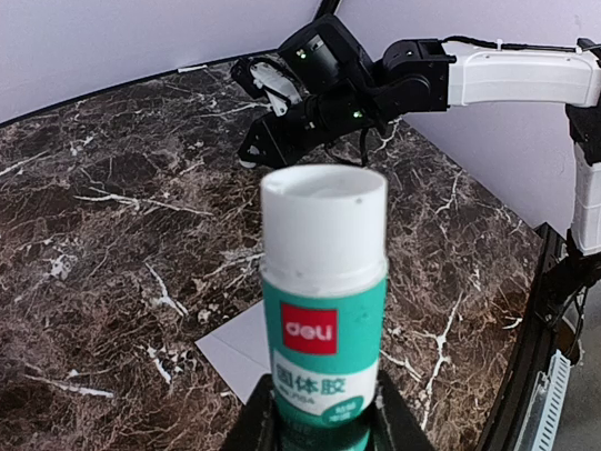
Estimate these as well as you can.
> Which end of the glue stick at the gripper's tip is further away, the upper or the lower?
the lower end
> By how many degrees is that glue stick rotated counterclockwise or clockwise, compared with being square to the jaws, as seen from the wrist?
0 degrees
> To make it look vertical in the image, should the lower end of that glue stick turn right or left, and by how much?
turn it left by 1 degree
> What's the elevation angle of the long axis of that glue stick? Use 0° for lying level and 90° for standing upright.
54 degrees
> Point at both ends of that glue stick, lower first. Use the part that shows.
column 326, row 427 and column 319, row 165
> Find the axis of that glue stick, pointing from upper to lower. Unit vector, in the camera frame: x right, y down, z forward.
(0.04, 0.93, 0.36)
